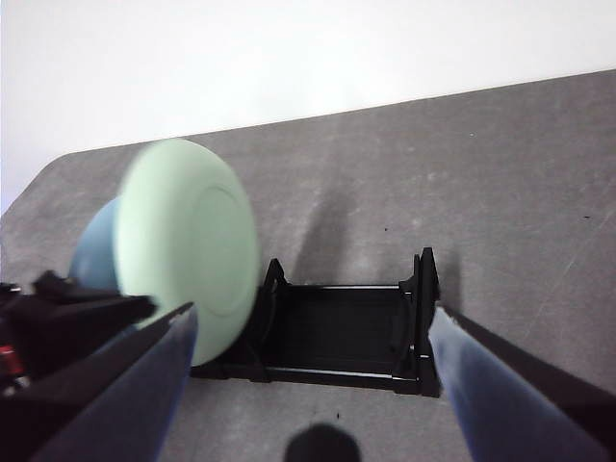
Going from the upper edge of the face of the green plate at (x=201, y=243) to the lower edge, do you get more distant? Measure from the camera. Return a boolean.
False
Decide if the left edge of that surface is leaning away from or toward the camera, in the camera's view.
Toward
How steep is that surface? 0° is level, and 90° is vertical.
86°
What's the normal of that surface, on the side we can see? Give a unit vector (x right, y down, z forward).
(0.91, -0.11, -0.39)
